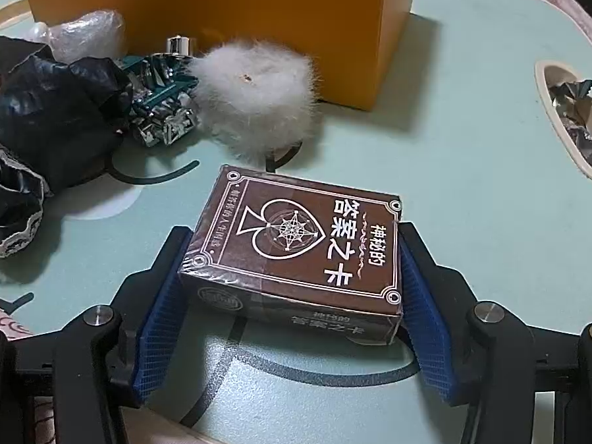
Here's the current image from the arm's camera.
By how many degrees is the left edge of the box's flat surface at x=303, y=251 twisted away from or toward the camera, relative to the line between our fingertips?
Toward by 3°
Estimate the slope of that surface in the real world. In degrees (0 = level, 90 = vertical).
4°
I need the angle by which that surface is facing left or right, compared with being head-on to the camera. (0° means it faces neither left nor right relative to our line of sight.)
Right by 5°
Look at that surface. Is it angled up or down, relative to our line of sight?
Up
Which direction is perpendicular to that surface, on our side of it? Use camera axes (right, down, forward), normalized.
(0.06, -0.58, -0.81)
